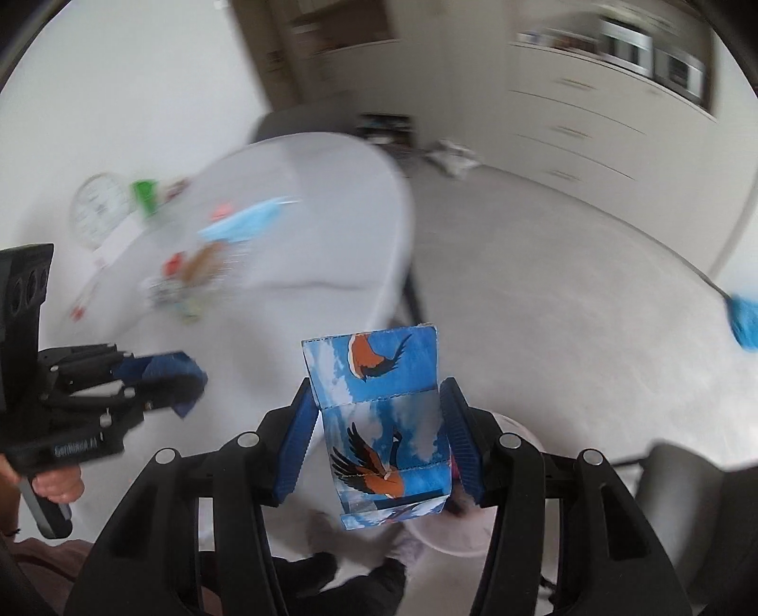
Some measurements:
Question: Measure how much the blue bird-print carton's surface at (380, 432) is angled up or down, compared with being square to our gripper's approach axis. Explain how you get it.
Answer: Normal (right, down, forward): [0.10, -0.03, -0.99]
Fingers: [0.00, -0.24, 0.97]
Result: 16° up

